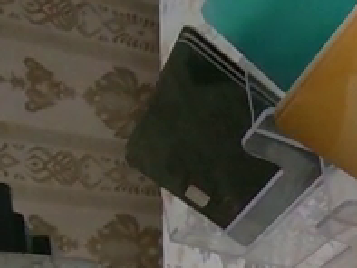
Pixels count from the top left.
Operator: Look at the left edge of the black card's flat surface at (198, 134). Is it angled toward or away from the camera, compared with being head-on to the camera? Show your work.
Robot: Normal (right, down, forward): [-0.63, 0.56, -0.54]
Result: away from the camera
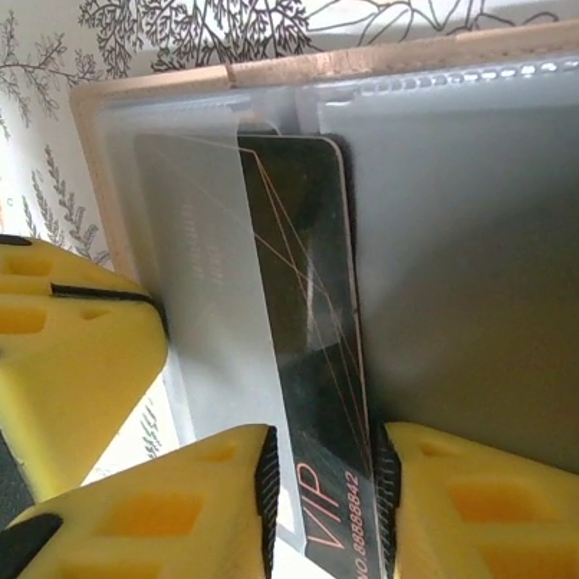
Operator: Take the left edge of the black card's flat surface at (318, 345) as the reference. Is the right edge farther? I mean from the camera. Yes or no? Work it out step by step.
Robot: Normal (right, down, forward): [-0.68, 0.33, -0.65]
Result: no
